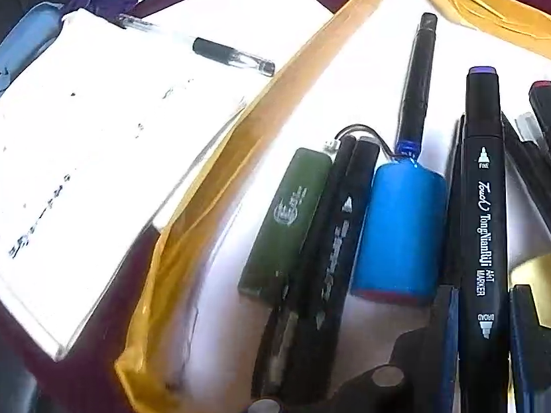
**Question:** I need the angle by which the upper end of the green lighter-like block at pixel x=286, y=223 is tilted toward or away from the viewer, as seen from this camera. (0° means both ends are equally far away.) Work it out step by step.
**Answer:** Ends: upper x=318, y=148; lower x=257, y=299
Axis, lower to upper (right, down, forward): (0.37, -0.80, 0.46)
Result: away by 27 degrees

